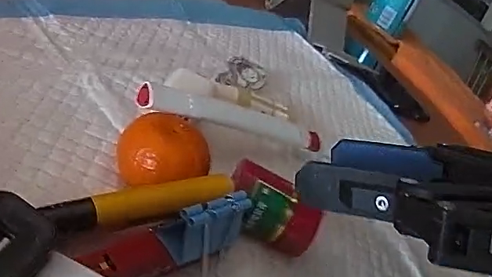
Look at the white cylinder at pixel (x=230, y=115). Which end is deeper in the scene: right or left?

The right end.

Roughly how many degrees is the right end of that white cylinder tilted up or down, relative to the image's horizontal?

Down by 15 degrees.

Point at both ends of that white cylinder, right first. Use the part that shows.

(x=321, y=143) and (x=137, y=93)

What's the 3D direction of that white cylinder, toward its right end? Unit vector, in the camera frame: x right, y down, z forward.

[0.67, 0.15, 0.73]

